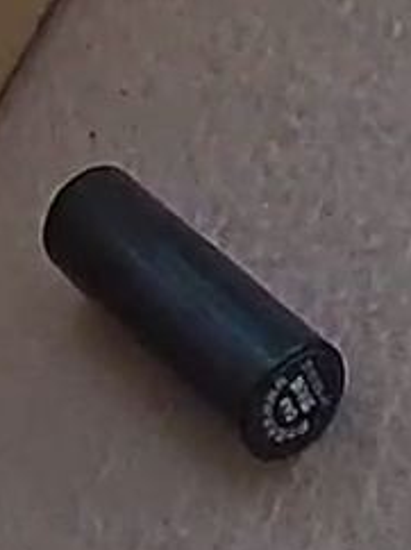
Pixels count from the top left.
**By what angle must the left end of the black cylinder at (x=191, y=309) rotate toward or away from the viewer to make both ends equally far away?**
Turn it toward the viewer by 41 degrees.

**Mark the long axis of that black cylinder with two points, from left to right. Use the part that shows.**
(x=61, y=188) and (x=325, y=426)

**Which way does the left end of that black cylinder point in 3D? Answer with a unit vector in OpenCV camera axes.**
[-0.59, -0.48, 0.65]

